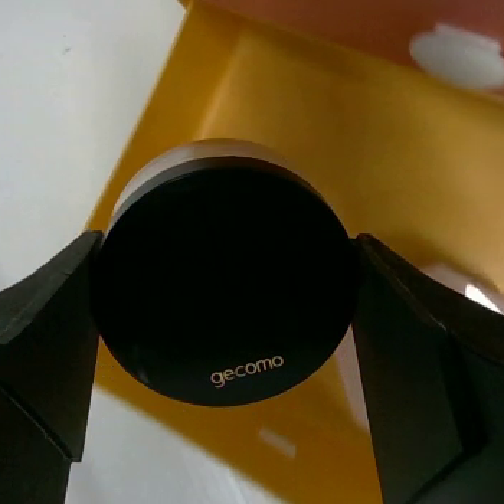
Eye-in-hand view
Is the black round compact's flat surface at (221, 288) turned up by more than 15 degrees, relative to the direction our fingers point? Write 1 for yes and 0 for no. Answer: 1
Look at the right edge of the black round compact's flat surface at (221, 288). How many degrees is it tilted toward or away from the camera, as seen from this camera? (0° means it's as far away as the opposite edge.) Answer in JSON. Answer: {"direction": "away", "degrees": 4}
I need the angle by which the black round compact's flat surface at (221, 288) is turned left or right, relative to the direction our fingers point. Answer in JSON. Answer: {"direction": "right", "degrees": 6}
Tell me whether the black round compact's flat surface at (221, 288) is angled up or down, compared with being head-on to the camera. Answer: Down
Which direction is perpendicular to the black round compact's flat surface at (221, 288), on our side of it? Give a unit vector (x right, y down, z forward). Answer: (0.12, 0.32, -0.94)
